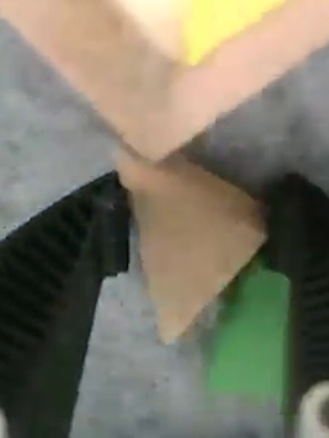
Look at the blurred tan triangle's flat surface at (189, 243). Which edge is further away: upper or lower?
the lower edge
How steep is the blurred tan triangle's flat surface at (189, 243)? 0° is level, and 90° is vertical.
4 deg
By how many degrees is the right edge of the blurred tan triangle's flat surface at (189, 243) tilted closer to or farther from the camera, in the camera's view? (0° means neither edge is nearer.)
2 deg closer to the camera
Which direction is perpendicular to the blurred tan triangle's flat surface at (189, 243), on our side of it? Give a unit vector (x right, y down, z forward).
[-0.06, 0.58, -0.81]
